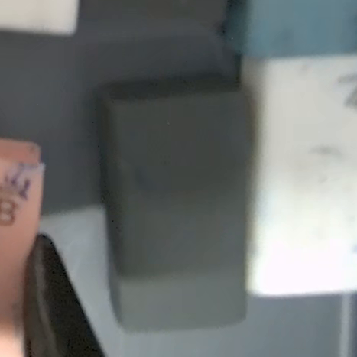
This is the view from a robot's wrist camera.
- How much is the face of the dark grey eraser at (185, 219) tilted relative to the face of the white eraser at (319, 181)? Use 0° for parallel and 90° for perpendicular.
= 2 degrees.
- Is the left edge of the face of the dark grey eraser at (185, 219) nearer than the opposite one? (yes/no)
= Yes.
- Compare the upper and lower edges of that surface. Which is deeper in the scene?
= Lower.
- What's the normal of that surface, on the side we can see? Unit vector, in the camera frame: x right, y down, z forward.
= [0.32, 0.48, -0.82]
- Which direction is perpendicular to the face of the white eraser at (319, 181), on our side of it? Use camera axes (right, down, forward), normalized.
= [0.29, 0.48, -0.83]
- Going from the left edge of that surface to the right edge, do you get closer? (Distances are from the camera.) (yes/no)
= No.
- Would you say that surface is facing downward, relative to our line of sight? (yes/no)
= Yes.
